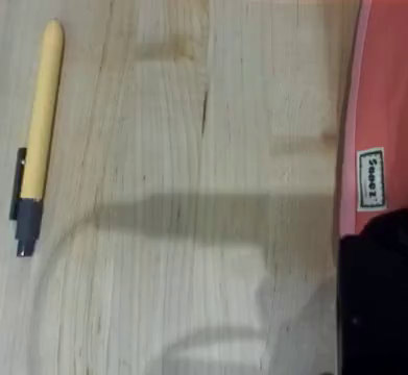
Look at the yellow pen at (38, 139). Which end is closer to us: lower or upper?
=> lower
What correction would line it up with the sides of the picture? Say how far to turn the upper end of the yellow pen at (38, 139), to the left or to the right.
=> turn it 9 deg left
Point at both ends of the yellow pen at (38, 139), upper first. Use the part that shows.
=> (58, 21) and (19, 256)
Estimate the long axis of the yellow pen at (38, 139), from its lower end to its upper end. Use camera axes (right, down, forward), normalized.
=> x=0.09, y=-0.98, z=0.16
